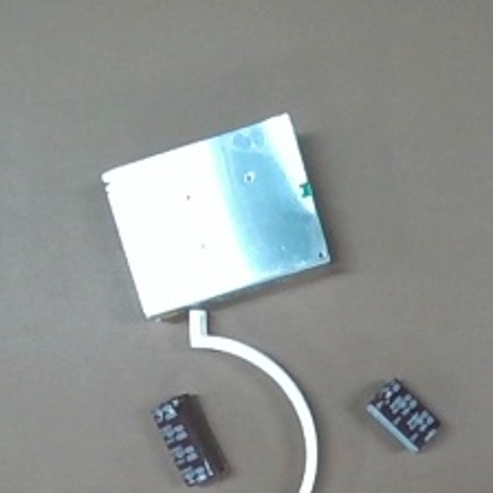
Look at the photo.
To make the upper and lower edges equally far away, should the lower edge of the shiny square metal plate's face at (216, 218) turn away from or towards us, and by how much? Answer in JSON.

{"turn": "away", "degrees": 8}

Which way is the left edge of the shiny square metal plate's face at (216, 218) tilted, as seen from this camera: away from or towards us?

Away

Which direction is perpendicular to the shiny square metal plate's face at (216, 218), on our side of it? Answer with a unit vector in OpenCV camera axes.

x=-0.12, y=-0.12, z=-0.99

